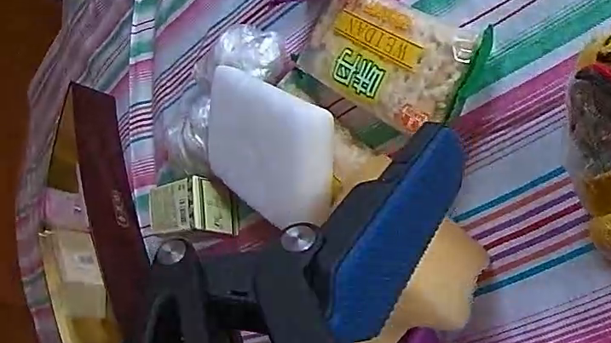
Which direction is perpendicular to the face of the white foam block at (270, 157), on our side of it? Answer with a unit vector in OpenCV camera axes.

[-0.80, 0.06, -0.60]

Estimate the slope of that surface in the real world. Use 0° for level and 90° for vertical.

9°

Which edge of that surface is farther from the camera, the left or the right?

left

